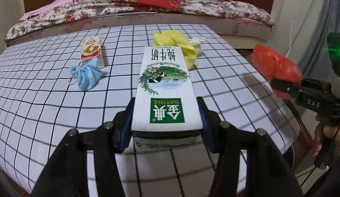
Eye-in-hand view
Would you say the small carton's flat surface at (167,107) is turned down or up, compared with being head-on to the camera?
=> Up
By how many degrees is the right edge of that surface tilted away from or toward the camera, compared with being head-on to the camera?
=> 5° away from the camera
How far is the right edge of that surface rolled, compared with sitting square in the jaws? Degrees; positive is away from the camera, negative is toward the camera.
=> 3
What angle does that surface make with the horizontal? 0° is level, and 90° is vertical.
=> 3°
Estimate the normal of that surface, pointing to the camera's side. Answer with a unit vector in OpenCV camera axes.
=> x=0.08, y=-0.66, z=-0.75
